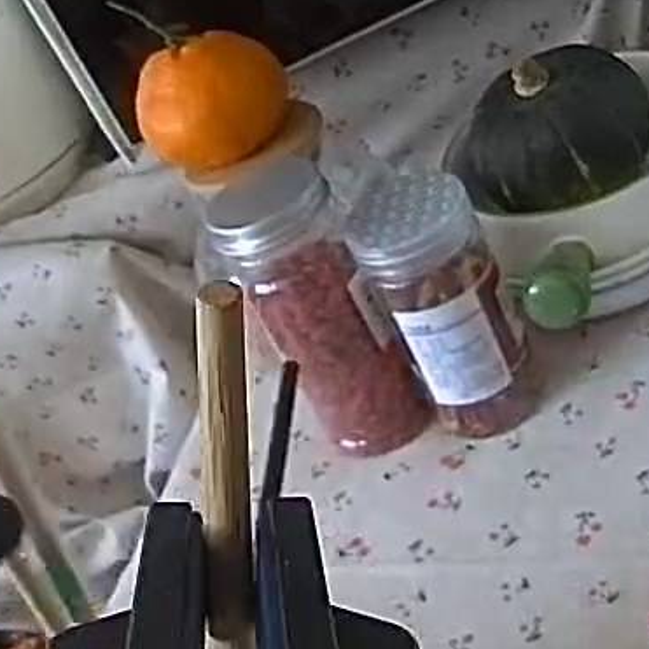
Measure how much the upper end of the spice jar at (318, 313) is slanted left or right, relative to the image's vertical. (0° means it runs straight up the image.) 27° left
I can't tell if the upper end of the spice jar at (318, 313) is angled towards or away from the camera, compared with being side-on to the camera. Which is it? Towards
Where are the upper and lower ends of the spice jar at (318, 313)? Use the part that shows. (248, 174) and (388, 453)
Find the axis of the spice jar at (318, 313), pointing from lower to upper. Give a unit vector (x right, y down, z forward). [-0.39, -0.78, -0.49]
